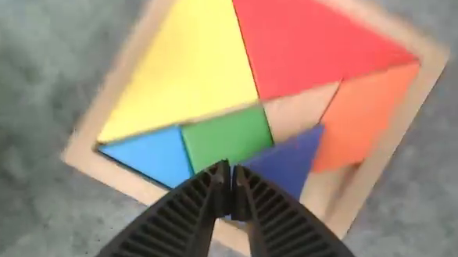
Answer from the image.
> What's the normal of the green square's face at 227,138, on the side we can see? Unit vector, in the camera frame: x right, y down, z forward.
[-0.02, 0.09, -1.00]
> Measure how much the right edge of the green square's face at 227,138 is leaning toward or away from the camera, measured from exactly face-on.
toward by 1 degree
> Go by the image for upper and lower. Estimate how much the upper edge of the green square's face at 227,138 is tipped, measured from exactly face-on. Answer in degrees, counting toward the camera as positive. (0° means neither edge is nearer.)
7
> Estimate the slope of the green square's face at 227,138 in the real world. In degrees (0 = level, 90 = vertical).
2 degrees
